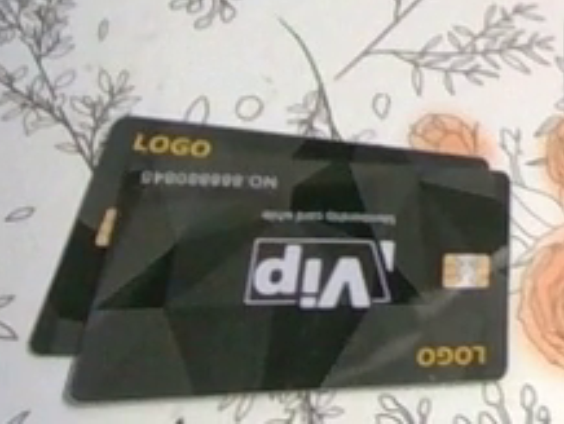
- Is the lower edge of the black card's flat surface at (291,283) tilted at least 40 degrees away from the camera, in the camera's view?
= no
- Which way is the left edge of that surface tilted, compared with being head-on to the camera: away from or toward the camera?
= toward
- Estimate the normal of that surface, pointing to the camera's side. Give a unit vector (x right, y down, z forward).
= [0.16, -0.42, -0.89]
